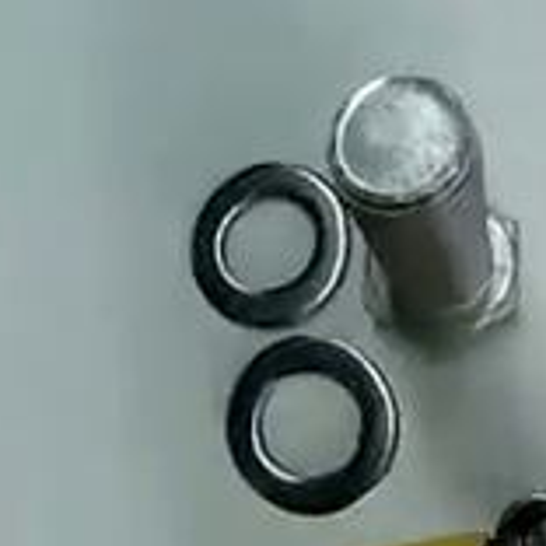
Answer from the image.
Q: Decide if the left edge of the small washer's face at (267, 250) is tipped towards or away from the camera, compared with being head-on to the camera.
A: away
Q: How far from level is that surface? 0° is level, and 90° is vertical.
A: 1 degree
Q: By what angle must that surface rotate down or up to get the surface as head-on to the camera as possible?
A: turn it 19 degrees down
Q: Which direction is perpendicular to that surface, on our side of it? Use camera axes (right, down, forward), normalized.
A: [-0.32, -0.27, -0.91]
